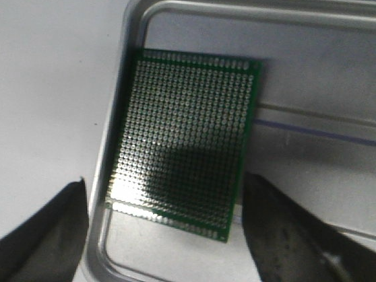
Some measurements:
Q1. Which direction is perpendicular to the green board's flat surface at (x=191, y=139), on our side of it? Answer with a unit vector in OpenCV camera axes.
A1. [-0.18, 0.06, -0.98]

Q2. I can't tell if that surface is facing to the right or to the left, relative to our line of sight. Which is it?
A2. Left

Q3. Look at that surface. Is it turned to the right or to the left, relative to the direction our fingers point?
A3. Left

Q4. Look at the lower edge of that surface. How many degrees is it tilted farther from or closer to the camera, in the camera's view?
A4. Farther by 3 degrees

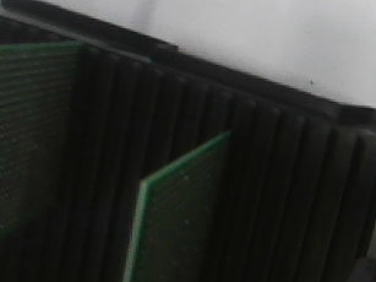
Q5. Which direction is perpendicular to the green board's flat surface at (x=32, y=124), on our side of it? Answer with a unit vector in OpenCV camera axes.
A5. [0.92, 0.19, -0.35]

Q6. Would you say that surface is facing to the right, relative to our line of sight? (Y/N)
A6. Y

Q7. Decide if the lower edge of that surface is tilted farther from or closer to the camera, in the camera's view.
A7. Farther

